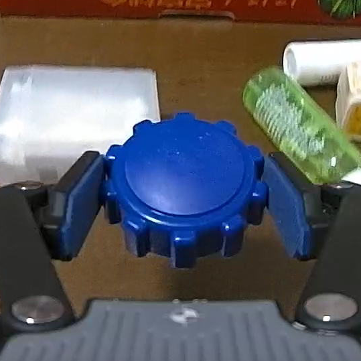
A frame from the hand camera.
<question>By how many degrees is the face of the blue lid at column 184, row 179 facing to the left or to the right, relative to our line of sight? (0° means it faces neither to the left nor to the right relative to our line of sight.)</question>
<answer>0°.</answer>
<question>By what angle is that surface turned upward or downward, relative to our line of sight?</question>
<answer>35° upward.</answer>
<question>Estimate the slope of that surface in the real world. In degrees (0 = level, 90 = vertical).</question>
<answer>7°.</answer>
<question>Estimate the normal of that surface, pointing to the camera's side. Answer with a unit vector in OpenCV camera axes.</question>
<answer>(0.00, -0.58, -0.82)</answer>
